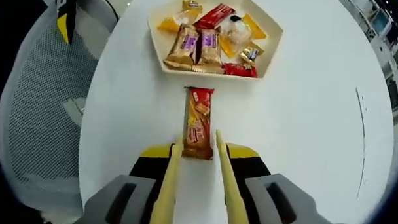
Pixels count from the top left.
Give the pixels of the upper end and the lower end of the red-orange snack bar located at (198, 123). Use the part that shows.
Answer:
(200, 87) and (196, 159)
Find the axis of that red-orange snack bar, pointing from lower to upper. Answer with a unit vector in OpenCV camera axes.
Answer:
(0.05, -0.97, 0.22)
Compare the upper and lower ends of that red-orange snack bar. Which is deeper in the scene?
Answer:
the upper end
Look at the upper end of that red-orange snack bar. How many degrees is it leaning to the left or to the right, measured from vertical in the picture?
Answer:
3° to the right
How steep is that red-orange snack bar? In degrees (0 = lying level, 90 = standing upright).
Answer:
1°
